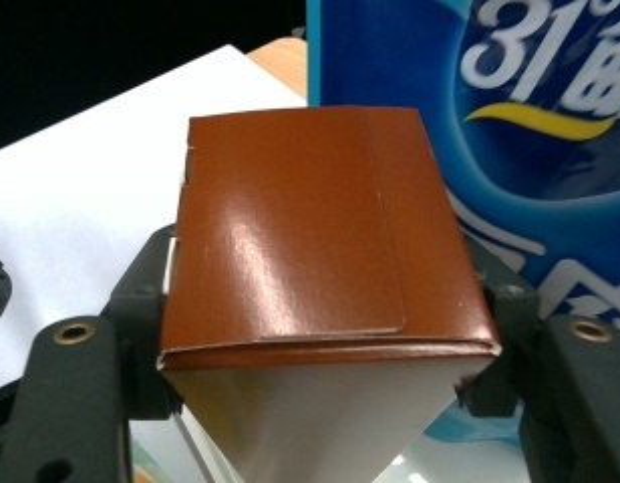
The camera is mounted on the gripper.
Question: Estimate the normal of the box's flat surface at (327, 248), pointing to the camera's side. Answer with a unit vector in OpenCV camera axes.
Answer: x=0.03, y=-0.58, z=-0.82

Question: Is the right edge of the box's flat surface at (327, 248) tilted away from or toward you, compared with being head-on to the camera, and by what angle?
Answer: 4 degrees away

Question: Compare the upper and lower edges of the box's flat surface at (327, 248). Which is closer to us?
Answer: Lower

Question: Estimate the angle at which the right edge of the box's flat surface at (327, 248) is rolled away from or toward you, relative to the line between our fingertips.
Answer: 2 degrees toward

